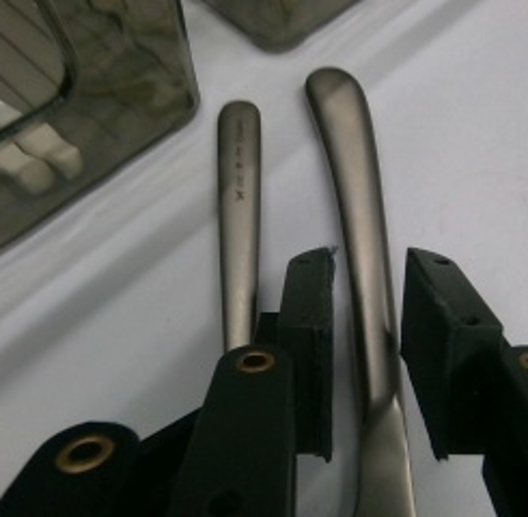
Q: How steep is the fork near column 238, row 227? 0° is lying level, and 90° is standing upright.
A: 0 deg
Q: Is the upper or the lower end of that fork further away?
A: Upper
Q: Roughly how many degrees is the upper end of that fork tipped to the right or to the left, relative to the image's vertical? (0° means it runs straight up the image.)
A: 1 deg left
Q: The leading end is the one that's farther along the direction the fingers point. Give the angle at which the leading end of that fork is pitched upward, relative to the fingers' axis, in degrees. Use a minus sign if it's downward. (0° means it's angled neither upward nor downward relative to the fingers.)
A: 49
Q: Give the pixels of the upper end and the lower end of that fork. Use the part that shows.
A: column 237, row 101 and column 240, row 349
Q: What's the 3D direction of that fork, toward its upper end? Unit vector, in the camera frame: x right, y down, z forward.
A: x=-0.03, y=-0.91, z=0.41
